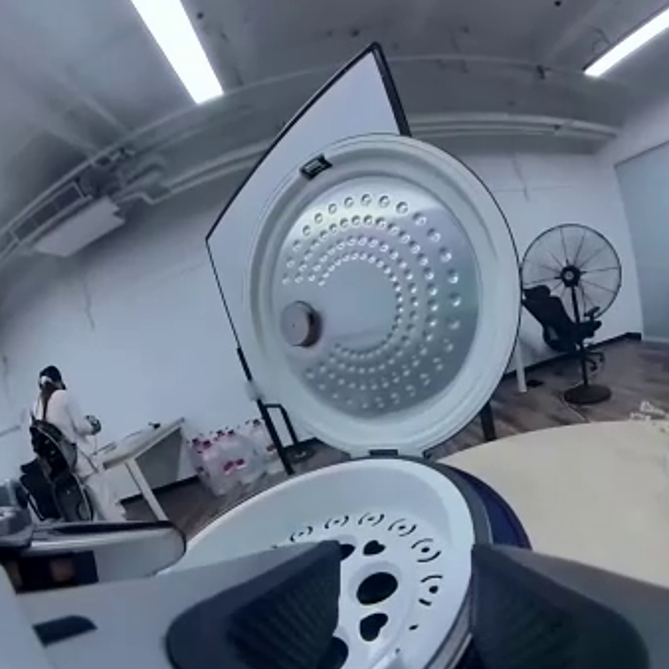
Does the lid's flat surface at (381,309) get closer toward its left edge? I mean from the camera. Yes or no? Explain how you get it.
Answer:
Normal (right, down, forward): (-0.62, 0.12, -0.78)
Result: no
